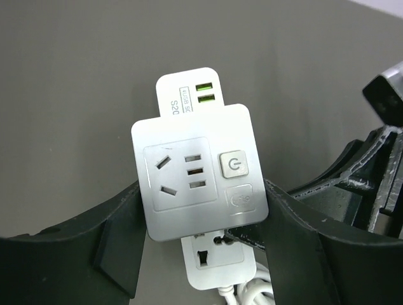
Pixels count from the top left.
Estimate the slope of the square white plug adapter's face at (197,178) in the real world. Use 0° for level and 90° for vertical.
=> 17°
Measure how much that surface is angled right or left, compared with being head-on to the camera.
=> Right by 1°
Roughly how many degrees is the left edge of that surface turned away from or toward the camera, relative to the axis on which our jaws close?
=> Toward the camera by 4°
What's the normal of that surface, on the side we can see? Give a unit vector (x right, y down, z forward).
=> x=0.03, y=-0.11, z=-0.99
